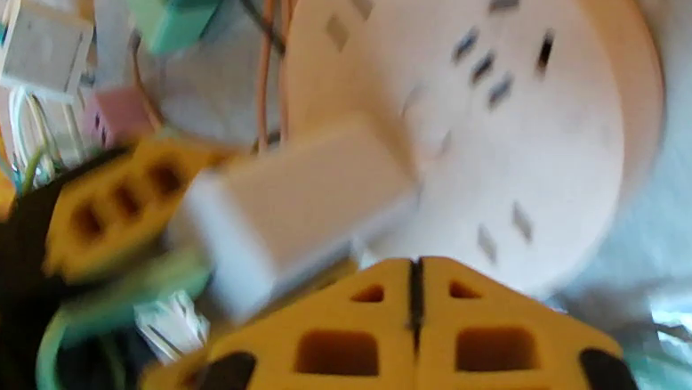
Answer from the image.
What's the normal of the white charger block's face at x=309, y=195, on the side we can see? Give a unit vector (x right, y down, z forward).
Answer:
x=0.49, y=-0.41, z=-0.77
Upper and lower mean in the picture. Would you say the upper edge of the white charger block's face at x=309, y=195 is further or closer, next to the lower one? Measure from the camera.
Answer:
further
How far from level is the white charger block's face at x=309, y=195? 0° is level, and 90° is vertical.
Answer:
88°
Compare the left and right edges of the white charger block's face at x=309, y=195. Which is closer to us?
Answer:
the left edge
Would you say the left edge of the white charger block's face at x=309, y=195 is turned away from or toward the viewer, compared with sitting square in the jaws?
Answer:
toward the viewer
